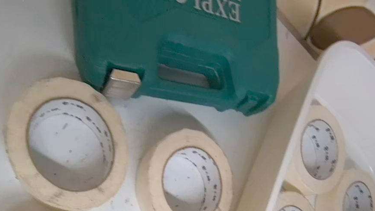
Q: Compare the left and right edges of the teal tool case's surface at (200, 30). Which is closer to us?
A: the left edge
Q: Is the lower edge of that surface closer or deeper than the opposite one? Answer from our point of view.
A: closer
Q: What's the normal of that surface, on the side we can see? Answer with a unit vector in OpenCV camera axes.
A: (0.49, -0.35, -0.80)
